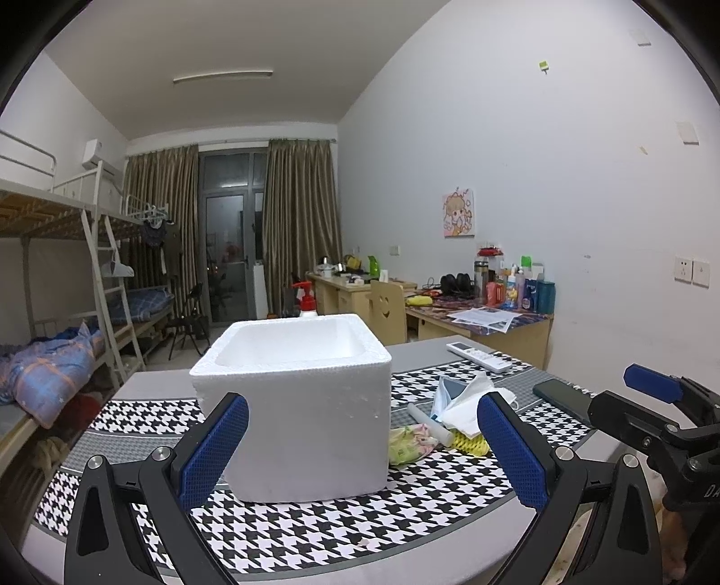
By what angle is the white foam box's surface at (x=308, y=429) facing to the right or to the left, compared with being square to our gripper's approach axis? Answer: To the right by 10°.
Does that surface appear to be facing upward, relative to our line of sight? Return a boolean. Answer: False
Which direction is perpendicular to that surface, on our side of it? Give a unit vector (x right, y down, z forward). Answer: (0.17, 0.14, -0.98)
